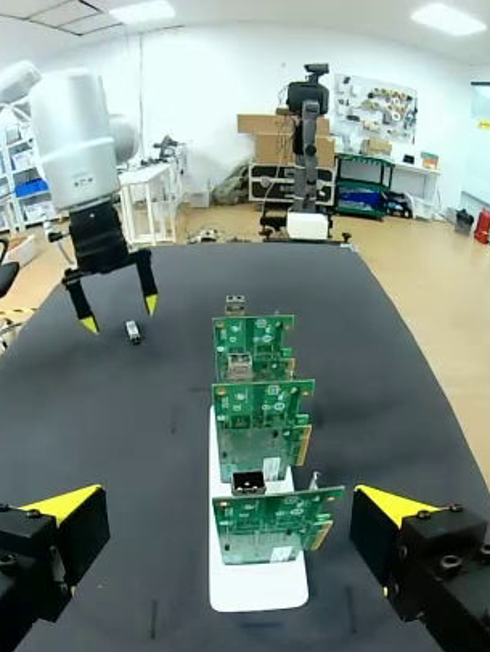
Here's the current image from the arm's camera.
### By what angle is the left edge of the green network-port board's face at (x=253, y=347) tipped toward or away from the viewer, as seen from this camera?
toward by 4°

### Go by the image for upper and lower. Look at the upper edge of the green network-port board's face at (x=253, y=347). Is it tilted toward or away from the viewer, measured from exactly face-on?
toward

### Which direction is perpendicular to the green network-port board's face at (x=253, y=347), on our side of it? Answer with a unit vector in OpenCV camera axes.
(0.04, 0.55, -0.83)

